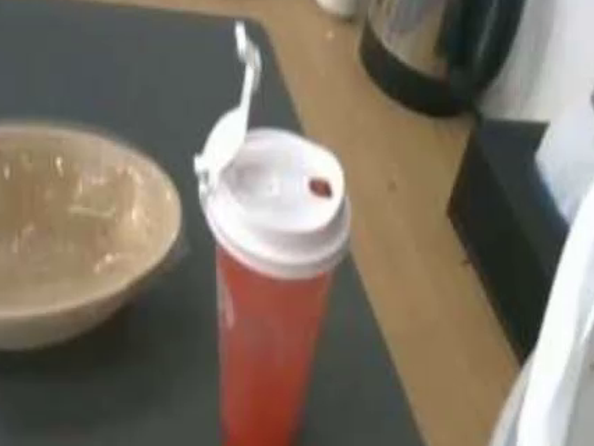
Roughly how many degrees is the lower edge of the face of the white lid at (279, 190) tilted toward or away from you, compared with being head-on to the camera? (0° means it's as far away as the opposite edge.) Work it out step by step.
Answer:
Normal (right, down, forward): [0.09, -0.77, -0.63]
Result: toward by 53 deg
